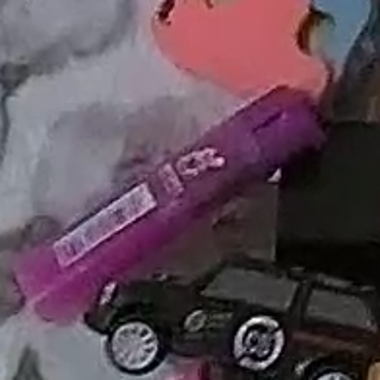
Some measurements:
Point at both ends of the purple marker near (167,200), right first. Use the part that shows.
(313,103) and (23,300)
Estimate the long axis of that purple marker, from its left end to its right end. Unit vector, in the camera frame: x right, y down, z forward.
[0.83, -0.56, -0.09]
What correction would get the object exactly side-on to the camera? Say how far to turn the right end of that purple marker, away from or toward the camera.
Turn it 6 degrees away from the camera
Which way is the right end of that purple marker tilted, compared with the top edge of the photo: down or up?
Up
